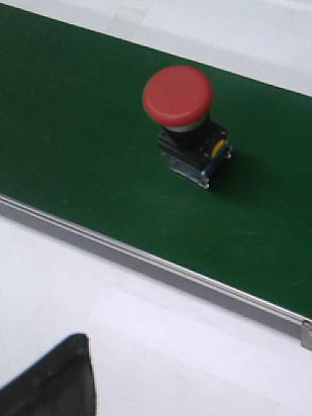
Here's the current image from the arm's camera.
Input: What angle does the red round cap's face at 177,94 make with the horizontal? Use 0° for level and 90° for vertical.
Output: 3 degrees.
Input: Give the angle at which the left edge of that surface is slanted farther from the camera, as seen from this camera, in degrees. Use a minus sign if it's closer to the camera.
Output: 13
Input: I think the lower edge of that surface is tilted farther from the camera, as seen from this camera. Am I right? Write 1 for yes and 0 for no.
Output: 0
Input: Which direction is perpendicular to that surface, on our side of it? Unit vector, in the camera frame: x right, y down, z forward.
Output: (-0.23, -0.40, -0.89)
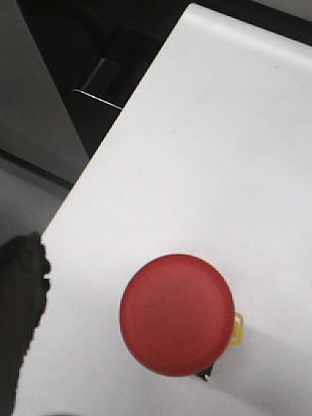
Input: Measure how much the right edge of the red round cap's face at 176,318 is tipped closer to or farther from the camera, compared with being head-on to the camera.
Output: 2 degrees closer.
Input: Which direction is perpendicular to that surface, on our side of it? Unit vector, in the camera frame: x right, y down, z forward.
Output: (-0.07, -0.36, -0.93)
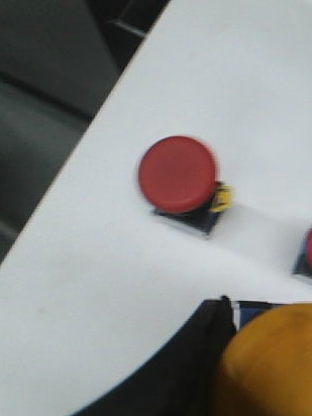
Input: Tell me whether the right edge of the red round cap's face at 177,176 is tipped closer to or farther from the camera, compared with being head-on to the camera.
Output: Closer.
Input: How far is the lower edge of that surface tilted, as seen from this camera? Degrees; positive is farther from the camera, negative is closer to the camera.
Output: -19
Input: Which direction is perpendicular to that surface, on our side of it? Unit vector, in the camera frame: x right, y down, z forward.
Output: (-0.18, -0.26, -0.95)
